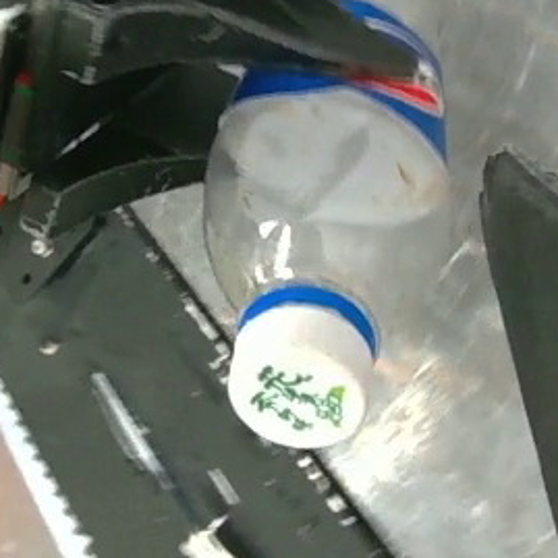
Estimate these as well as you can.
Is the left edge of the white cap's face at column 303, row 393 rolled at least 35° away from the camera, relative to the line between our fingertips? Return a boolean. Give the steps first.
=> Normal (right, down, forward): [-0.19, 0.55, -0.81]
Line between the fingertips: [1.00, -0.01, 0.05]
Result: False
